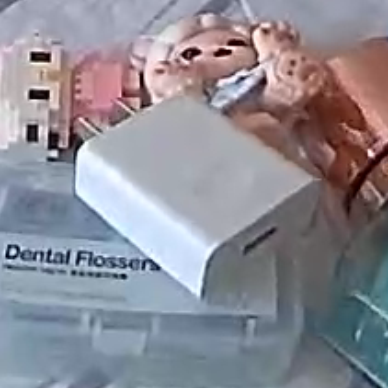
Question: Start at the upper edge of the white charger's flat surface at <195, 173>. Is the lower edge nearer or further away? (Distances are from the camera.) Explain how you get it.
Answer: Normal (right, down, forward): (0.06, -0.63, -0.77)
Result: Nearer.

